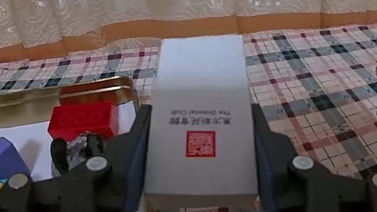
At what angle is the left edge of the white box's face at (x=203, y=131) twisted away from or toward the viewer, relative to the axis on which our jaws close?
0°

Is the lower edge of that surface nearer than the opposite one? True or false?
true

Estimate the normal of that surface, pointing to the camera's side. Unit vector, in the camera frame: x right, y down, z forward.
[-0.02, -0.51, -0.86]

